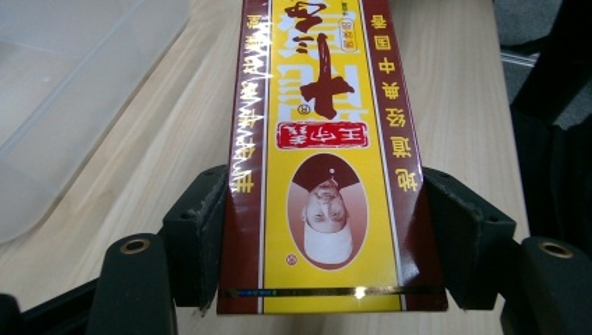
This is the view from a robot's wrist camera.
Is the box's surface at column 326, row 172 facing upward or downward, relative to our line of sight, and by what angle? Upward by 24 deg.
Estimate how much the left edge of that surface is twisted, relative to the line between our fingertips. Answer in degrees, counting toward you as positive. 1
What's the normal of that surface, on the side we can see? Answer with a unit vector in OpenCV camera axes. x=0.01, y=-0.42, z=-0.91
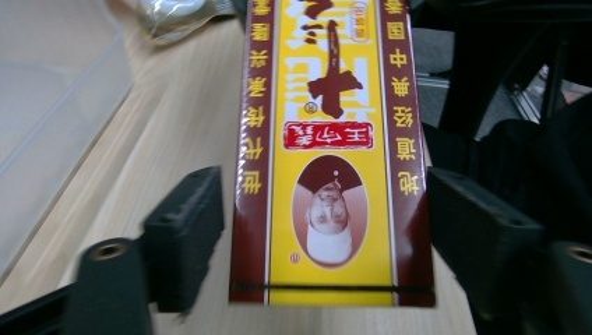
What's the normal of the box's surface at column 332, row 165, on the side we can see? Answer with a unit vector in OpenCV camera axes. x=-0.02, y=-0.27, z=-0.96
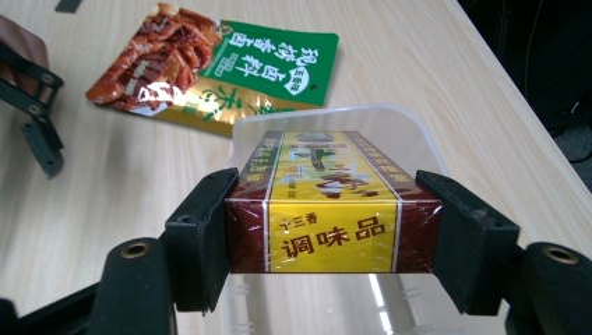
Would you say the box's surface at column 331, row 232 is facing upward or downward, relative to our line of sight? Downward.
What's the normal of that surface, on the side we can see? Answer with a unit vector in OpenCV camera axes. x=0.02, y=0.28, z=-0.96
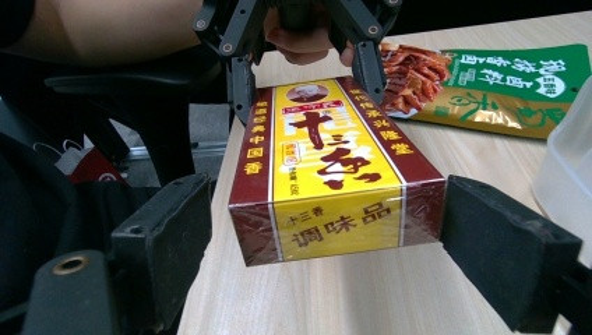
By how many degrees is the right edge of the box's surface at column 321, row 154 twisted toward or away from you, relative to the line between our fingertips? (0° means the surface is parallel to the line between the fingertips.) Toward me by 6 deg.
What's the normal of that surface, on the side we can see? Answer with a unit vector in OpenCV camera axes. x=-0.10, y=-0.83, z=-0.54
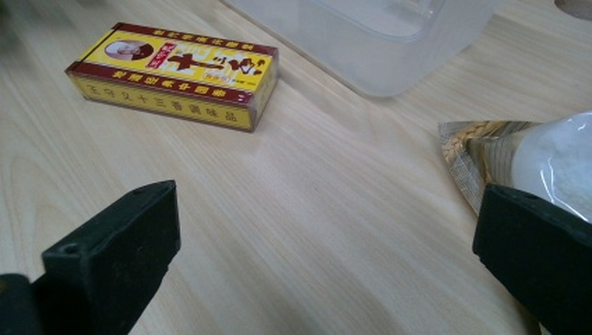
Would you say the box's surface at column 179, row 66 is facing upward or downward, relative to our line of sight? Upward.
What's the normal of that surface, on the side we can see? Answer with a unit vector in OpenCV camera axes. x=0.02, y=-0.57, z=-0.82
